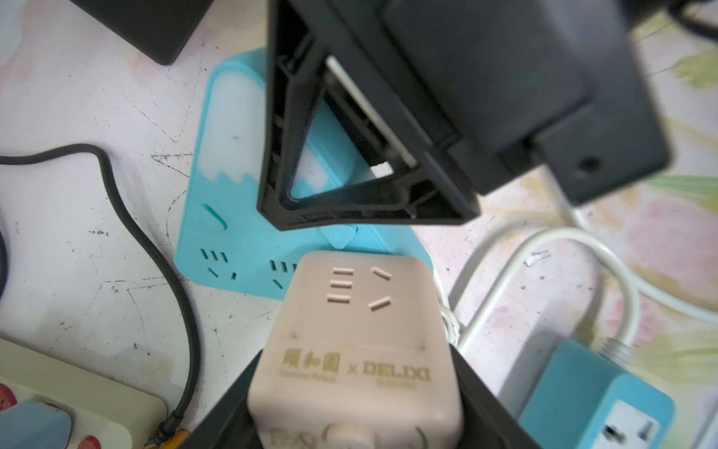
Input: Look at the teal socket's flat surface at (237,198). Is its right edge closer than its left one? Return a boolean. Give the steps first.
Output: Normal (right, down, forward): [-0.21, 0.50, -0.84]
Result: True
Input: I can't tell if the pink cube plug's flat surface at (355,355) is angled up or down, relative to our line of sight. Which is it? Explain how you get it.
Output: Normal (right, down, forward): [0.04, -0.82, -0.57]
Result: Up.
